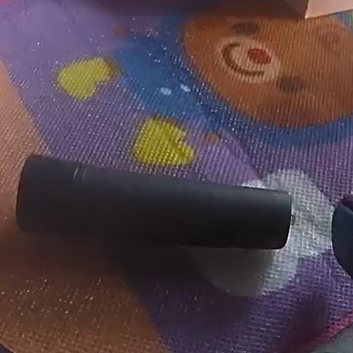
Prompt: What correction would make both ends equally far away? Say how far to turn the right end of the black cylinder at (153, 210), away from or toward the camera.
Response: turn it toward the camera by 6 degrees

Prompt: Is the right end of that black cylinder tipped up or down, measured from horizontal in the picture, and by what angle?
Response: down by 7 degrees

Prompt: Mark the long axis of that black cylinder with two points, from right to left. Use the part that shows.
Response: (290, 225) and (17, 190)

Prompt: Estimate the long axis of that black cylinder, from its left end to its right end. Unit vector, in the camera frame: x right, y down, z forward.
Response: x=0.98, y=0.13, z=0.13

